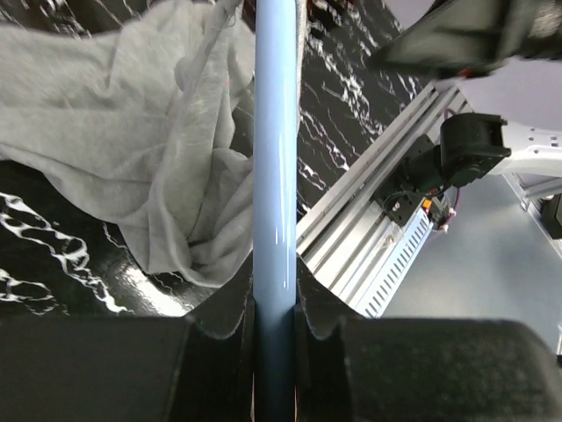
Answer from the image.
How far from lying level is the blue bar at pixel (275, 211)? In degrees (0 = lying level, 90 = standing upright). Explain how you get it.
Ends: upper (276, 0); lower (274, 421)
Axis, lower to upper (right, down, forward): (0.00, -0.99, 0.10)
Up: (0.48, -0.27, -0.83)
Result: 11°
